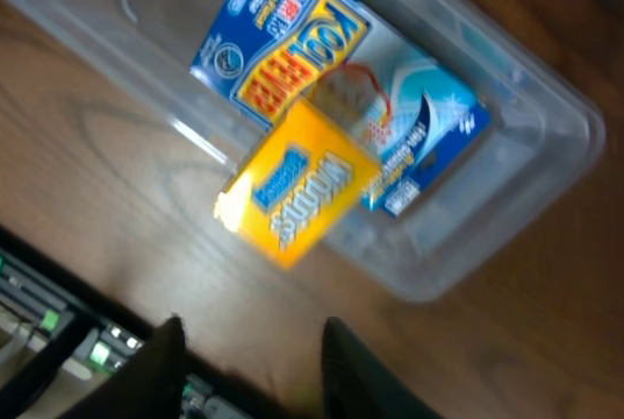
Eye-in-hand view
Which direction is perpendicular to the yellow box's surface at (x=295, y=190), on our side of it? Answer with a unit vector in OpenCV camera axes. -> (-0.07, 0.33, -0.94)
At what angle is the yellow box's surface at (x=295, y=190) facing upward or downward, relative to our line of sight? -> 17 deg downward
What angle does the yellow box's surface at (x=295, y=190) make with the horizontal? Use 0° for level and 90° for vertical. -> 0 deg
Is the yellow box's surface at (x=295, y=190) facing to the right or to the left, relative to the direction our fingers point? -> to the left
